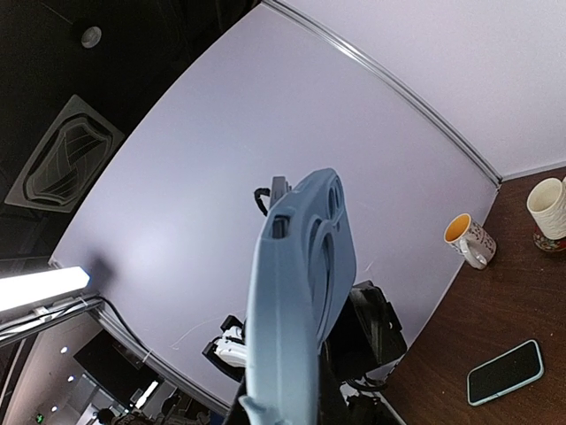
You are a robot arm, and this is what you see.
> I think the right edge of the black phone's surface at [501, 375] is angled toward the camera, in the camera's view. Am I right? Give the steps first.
Normal (right, down, forward): [-0.80, -0.60, -0.04]
Result: yes
